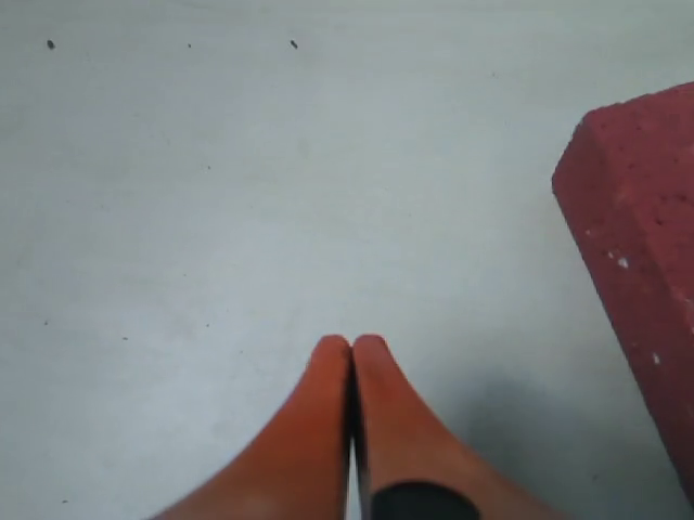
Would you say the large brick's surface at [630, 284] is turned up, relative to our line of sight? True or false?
false
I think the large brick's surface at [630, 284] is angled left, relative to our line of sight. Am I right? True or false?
true
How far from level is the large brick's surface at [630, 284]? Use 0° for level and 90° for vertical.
85 deg
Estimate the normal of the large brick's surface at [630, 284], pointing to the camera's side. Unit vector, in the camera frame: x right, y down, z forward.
[-0.96, 0.28, 0.10]
